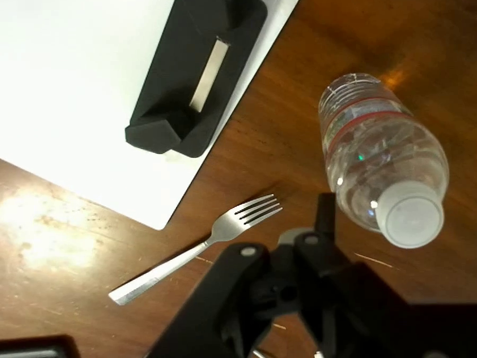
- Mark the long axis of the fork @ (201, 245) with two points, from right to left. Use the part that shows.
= (275, 197) and (113, 303)
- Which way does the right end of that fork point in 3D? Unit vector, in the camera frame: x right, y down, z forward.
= (0.77, -0.53, -0.35)
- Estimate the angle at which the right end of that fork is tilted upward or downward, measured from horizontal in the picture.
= 33 deg up
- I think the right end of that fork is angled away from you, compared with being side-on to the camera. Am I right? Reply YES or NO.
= NO
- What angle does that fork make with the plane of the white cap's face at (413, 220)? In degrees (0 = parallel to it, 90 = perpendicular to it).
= 4 deg
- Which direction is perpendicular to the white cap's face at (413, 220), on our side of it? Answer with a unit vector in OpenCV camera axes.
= (-0.09, 0.36, -0.93)
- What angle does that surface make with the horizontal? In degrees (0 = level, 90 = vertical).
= 5 deg
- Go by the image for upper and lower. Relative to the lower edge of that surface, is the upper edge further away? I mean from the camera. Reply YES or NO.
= NO
